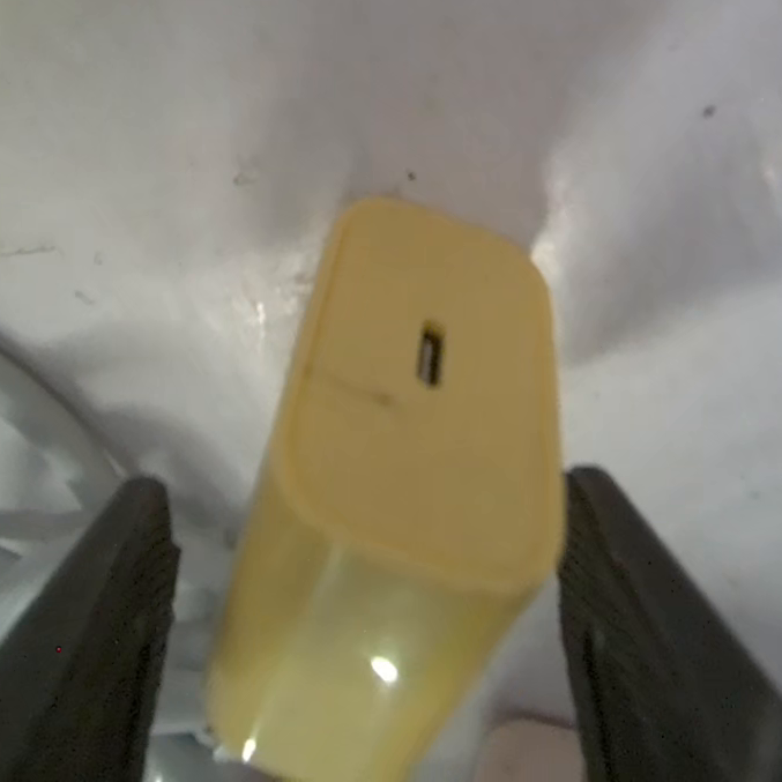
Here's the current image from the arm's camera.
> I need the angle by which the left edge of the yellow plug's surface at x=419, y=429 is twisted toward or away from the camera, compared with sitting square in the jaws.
Toward by 14 degrees.
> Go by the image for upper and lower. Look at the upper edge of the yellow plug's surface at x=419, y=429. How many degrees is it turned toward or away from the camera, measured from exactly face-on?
Away by 32 degrees.
